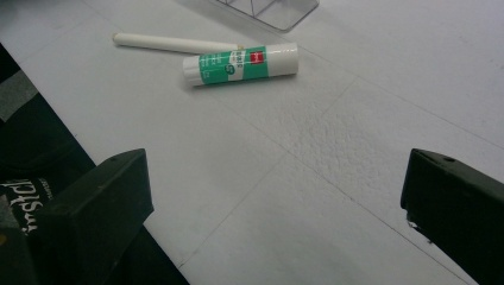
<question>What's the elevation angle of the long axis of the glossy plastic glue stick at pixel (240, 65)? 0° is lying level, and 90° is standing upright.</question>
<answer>0 deg</answer>
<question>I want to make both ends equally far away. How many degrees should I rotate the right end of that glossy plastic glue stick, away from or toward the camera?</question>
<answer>Turn it away from the camera by 6 deg</answer>
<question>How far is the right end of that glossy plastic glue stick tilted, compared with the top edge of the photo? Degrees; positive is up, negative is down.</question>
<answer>8</answer>
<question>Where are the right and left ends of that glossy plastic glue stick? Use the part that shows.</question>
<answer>(297, 57) and (184, 73)</answer>
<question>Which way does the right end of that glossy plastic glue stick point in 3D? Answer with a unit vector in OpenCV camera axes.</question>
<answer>(0.99, -0.10, -0.09)</answer>
